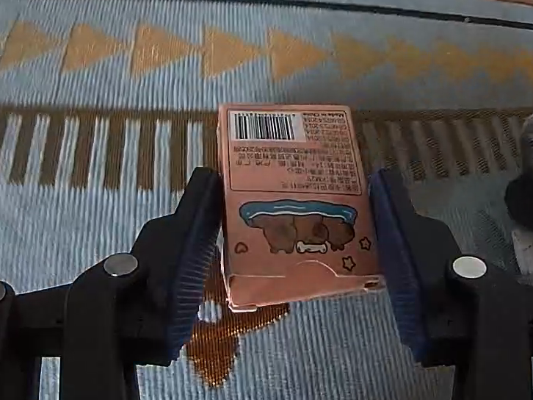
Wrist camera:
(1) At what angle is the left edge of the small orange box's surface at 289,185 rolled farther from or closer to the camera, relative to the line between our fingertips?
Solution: 10 degrees closer to the camera
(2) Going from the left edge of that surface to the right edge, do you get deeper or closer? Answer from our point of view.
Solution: deeper
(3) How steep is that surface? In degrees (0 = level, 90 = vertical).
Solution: 8 degrees
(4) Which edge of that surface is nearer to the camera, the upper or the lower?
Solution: the lower edge
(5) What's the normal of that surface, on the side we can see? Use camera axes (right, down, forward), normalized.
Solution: (0.14, -0.51, -0.85)
